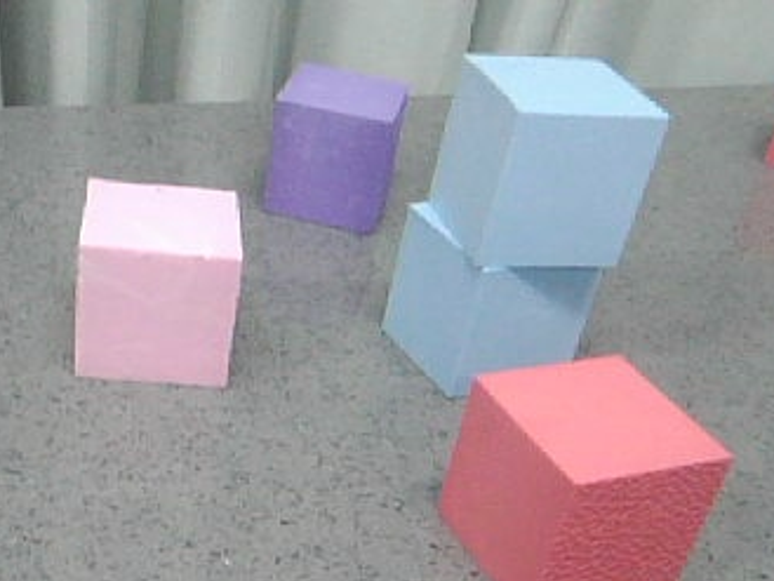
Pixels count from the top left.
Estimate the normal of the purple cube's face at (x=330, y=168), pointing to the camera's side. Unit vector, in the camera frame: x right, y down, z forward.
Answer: x=-0.16, y=0.44, z=-0.88
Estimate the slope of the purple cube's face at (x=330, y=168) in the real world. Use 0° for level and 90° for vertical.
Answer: 90 degrees
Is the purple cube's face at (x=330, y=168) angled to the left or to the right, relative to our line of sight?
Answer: Left
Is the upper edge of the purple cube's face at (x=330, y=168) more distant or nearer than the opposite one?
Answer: Nearer
